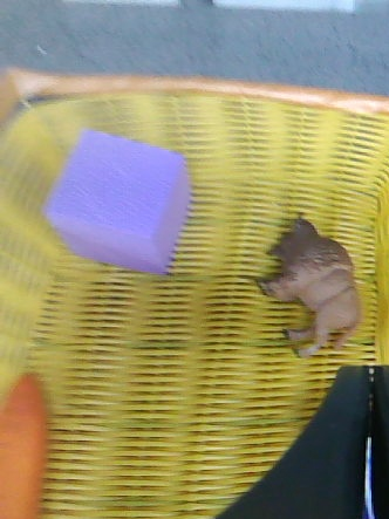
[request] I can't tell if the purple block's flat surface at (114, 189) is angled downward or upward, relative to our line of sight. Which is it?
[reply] upward
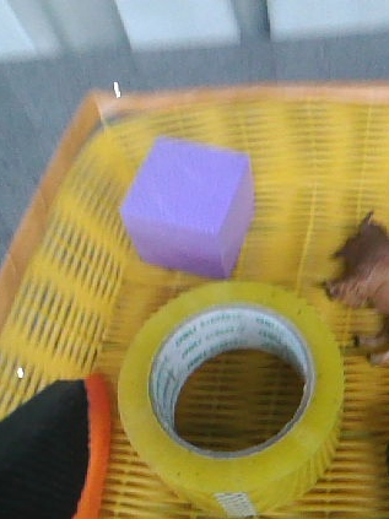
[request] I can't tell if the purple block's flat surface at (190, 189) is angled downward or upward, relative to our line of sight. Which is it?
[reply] upward
